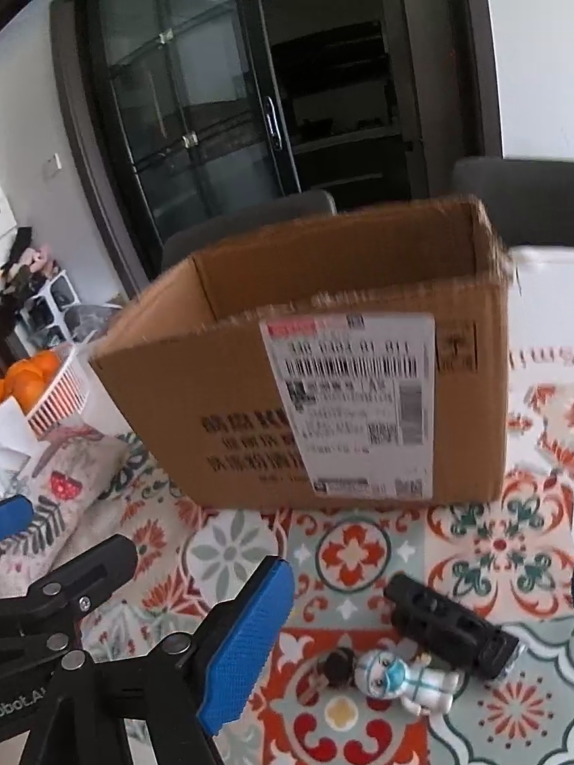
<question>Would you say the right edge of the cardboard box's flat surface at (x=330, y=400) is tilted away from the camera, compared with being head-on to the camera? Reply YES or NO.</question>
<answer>NO</answer>
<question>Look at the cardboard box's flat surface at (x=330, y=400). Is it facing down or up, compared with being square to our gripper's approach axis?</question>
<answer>down</answer>
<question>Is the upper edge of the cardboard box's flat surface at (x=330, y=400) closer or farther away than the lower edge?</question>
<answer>closer</answer>
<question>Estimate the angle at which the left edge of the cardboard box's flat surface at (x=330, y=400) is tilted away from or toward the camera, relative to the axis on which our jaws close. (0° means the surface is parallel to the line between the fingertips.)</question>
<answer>1° away from the camera</answer>
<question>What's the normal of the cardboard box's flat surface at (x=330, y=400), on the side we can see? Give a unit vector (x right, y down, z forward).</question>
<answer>(-0.27, 0.64, -0.72)</answer>
